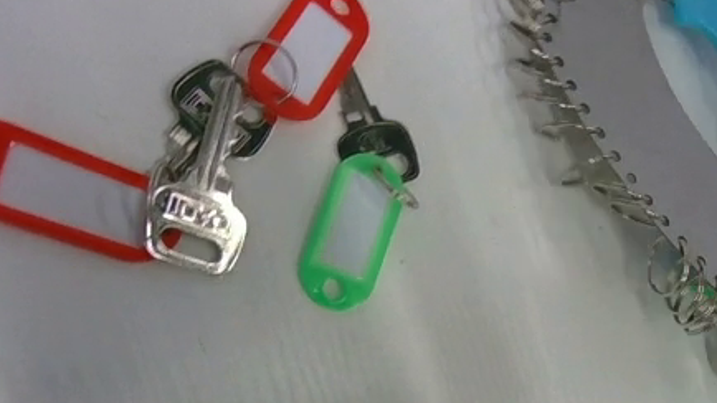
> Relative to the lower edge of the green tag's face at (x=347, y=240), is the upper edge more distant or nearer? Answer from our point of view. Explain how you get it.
Normal (right, down, forward): [0.36, -0.19, -0.92]
Result: more distant
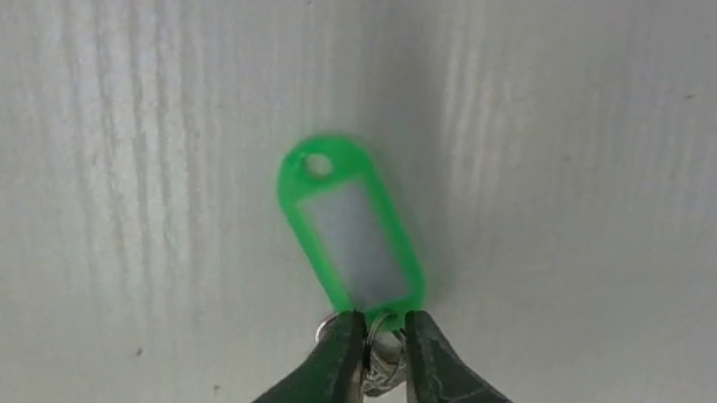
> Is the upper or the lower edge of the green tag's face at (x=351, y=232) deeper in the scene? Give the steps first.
Normal (right, down, forward): [0.01, 0.34, -0.94]
Result: lower
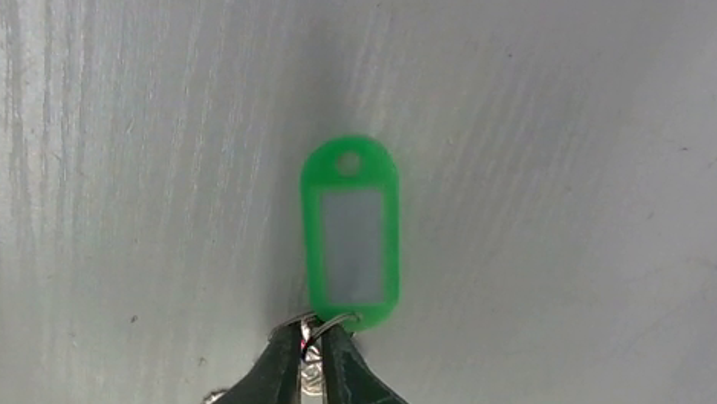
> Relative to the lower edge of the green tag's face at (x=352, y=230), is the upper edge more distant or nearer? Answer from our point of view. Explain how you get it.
Normal (right, down, forward): [0.18, 0.39, -0.90]
Result: nearer
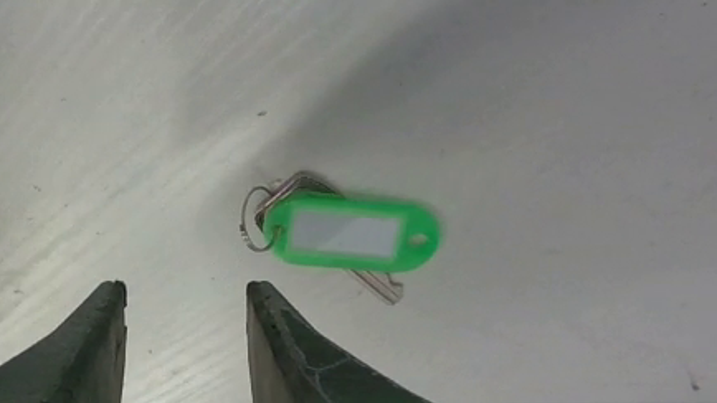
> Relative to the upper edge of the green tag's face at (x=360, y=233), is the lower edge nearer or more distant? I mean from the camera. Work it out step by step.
Normal (right, down, forward): [0.07, 0.55, -0.83]
Result: more distant
